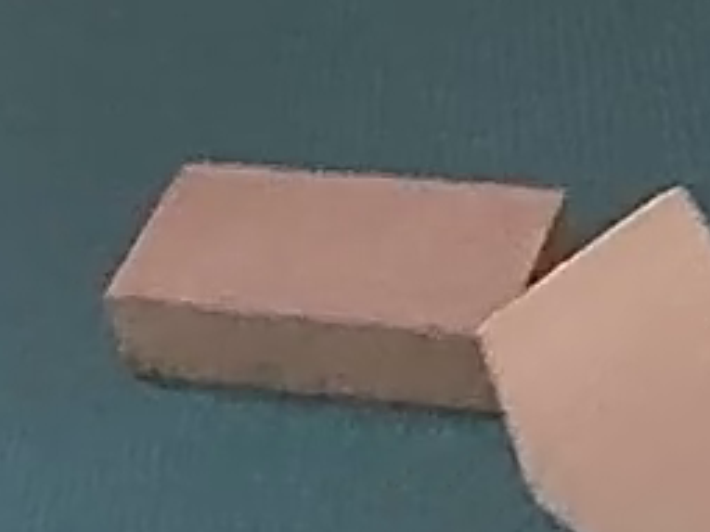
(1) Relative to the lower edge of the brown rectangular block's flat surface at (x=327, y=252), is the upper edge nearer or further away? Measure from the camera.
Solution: Further away
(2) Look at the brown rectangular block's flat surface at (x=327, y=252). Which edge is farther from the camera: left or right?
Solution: The left edge
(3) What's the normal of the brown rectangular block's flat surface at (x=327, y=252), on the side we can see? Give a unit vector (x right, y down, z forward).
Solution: (-0.27, -0.73, -0.63)
